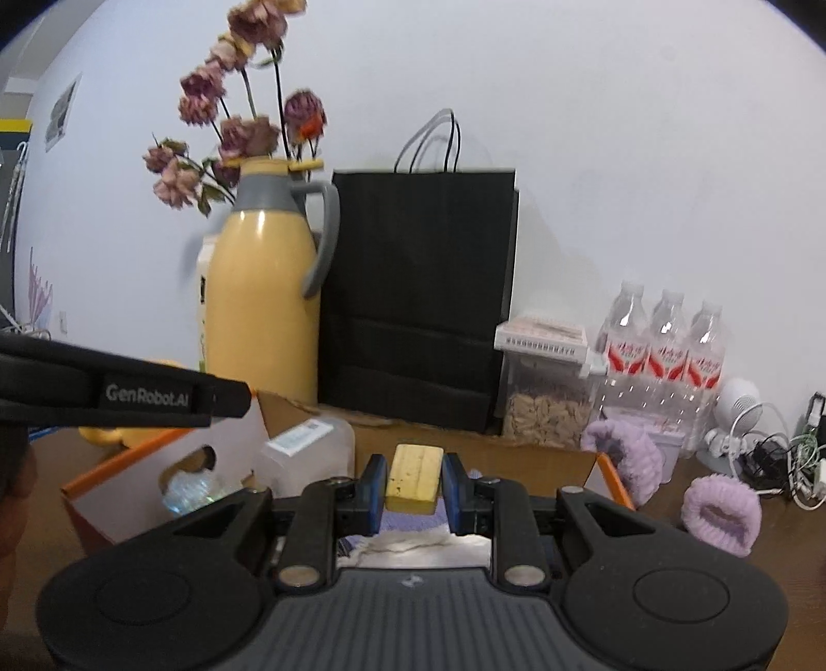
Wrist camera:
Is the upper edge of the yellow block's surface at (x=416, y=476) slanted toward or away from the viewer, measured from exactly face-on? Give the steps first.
Normal (right, down, forward): x=0.11, y=-0.90, z=-0.43
Result: away
